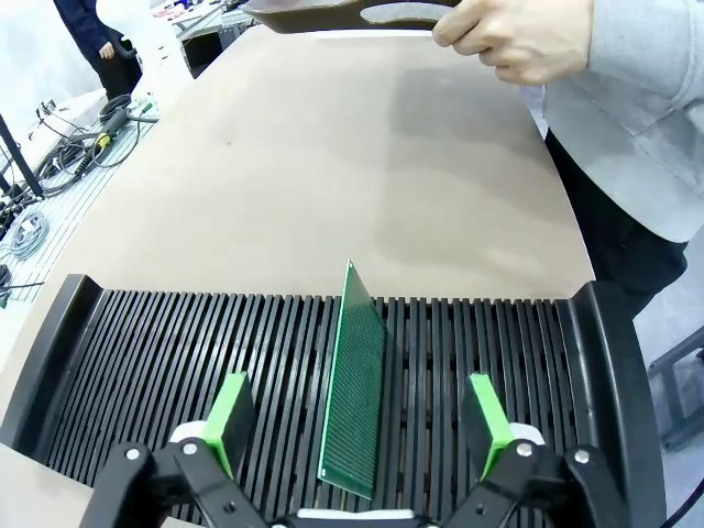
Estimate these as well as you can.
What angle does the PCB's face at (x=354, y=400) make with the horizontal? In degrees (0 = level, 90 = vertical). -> 78°
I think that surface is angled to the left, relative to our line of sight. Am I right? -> no
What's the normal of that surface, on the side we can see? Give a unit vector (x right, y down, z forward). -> x=0.95, y=-0.13, z=-0.30
